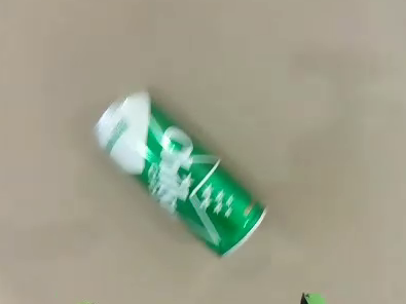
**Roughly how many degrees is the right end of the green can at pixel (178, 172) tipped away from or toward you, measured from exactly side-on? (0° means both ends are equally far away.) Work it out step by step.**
Ends: right (247, 238); left (109, 107)
Axis, left to right (right, down, forward): (0.72, 0.69, 0.05)
Result: away by 3 deg

